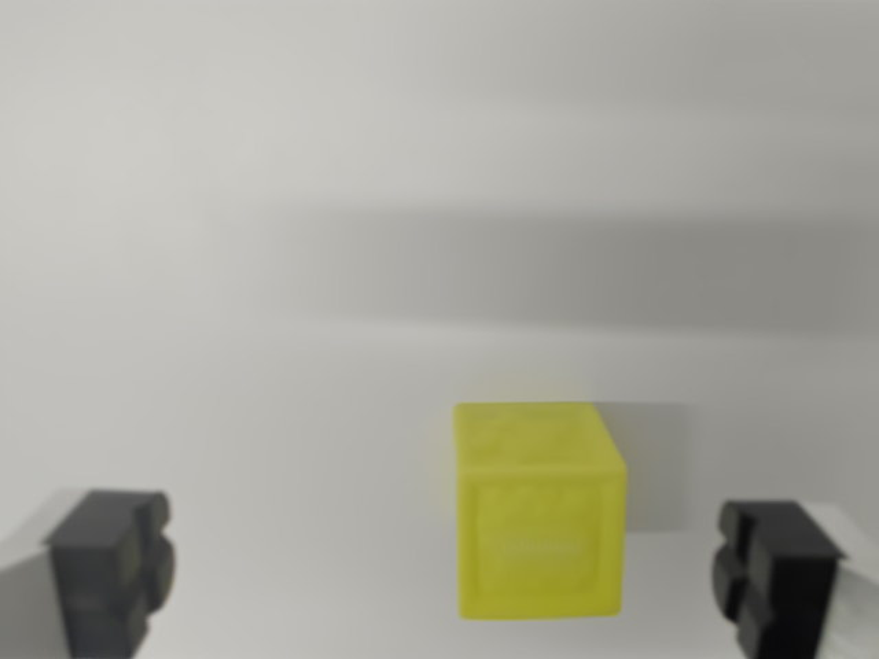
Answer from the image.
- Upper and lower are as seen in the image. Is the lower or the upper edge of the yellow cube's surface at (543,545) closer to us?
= upper
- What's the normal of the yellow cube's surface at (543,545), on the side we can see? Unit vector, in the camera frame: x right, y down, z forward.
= x=0.01, y=0.26, z=-0.97
